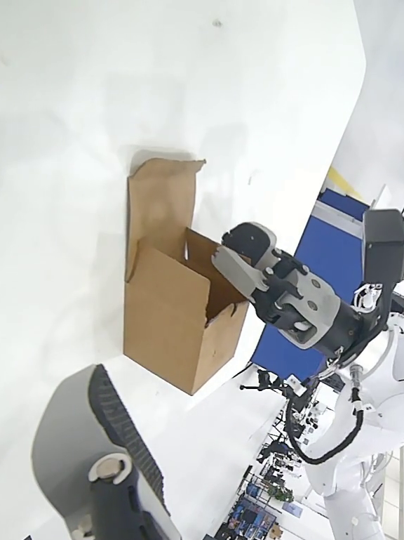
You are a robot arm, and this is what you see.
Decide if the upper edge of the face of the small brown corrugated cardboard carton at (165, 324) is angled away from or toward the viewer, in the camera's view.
toward
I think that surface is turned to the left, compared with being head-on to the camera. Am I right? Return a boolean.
true
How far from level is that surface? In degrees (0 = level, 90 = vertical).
84 deg
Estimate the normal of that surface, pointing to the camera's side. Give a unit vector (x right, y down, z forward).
x=-0.47, y=0.26, z=-0.84
